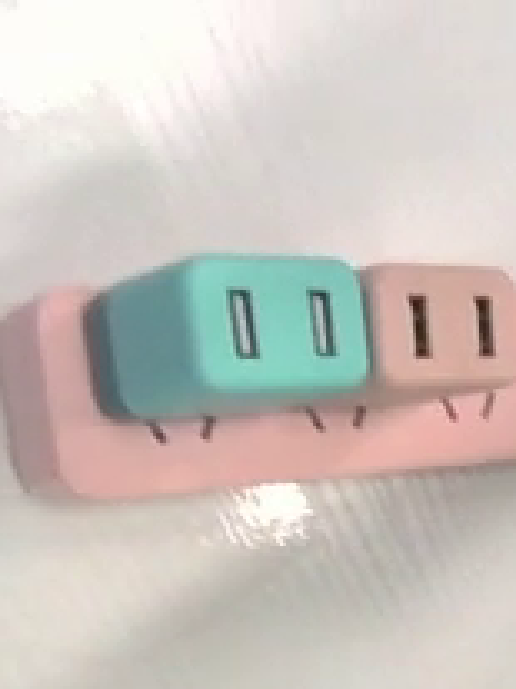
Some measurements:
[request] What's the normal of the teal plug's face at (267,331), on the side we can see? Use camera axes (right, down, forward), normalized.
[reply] x=0.50, y=-0.13, z=-0.86
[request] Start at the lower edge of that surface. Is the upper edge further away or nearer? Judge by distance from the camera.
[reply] Further away
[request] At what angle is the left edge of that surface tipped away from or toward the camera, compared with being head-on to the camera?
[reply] 31 deg toward the camera
